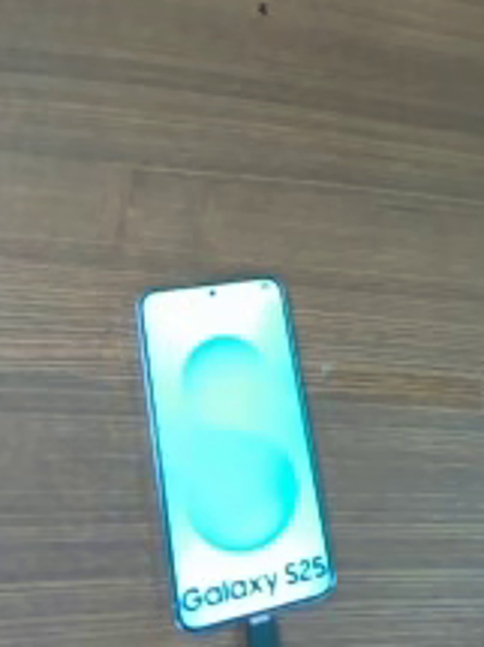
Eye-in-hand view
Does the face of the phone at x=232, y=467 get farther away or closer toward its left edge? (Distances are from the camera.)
Closer.

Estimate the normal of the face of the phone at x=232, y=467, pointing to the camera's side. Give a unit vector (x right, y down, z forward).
[0.20, -0.22, -0.95]

